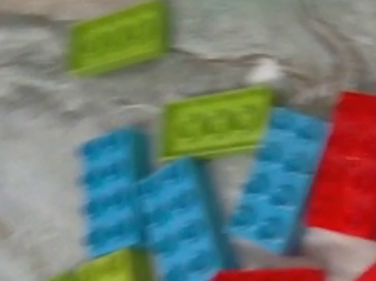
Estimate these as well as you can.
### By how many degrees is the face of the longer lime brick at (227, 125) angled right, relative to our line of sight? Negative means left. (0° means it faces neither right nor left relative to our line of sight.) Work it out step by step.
Normal (right, down, forward): (-0.61, -0.20, -0.76)
Result: -35

